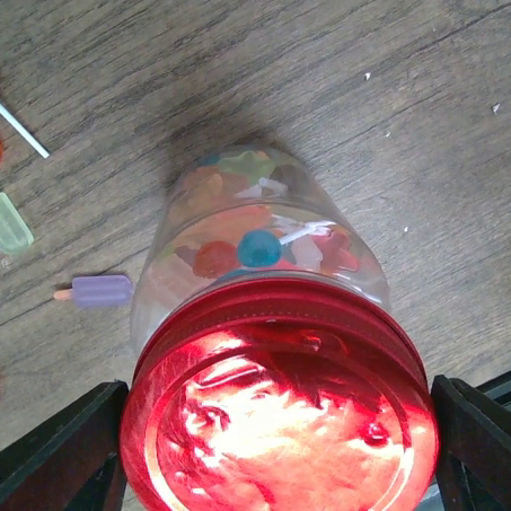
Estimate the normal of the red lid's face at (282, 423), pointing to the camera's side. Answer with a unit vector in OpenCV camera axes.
[-0.04, 0.29, -0.95]
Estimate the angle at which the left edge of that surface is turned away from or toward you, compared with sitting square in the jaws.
1° toward me
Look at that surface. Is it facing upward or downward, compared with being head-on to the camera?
downward
